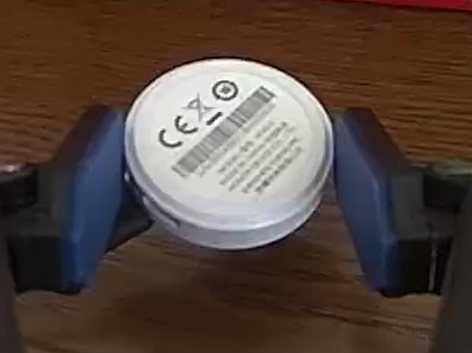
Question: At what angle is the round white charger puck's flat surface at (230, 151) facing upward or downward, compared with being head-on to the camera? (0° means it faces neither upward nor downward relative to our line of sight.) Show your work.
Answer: Normal (right, down, forward): x=-0.09, y=-0.59, z=-0.81
Result: 38 degrees up

